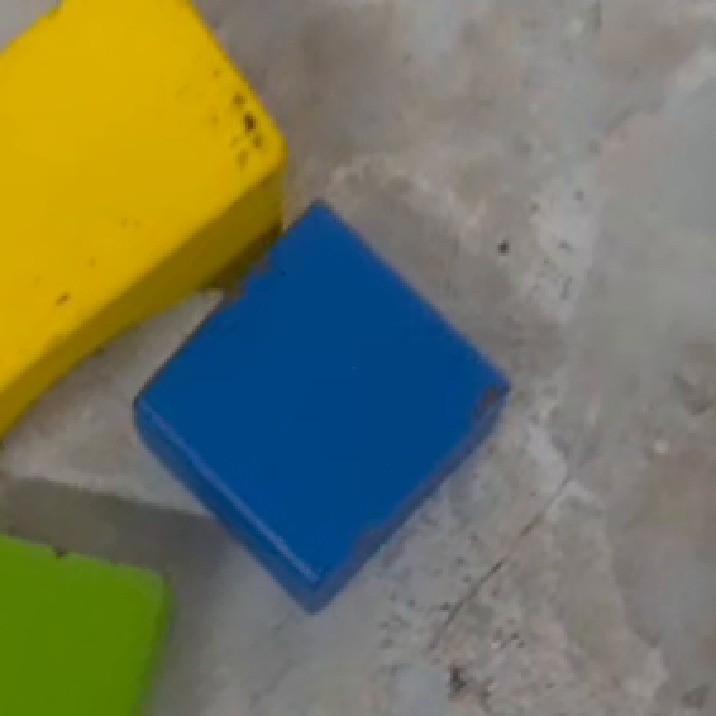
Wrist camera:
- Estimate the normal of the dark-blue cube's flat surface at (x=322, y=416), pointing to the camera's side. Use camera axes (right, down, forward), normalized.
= [0.08, -0.31, -0.95]
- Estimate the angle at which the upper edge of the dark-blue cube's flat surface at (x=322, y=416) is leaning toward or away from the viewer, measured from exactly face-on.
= 17 deg away from the viewer.
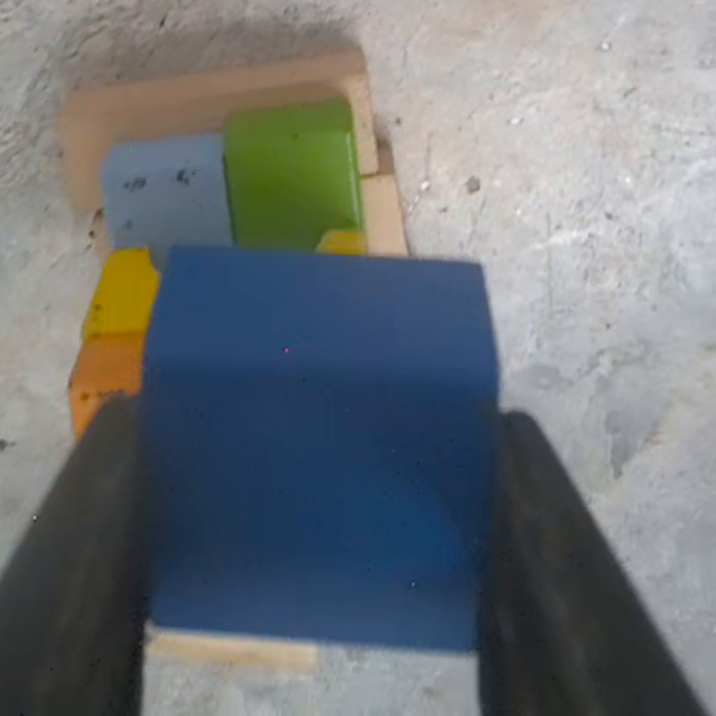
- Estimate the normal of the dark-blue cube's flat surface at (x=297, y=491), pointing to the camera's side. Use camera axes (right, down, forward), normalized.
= [0.01, 0.55, -0.83]
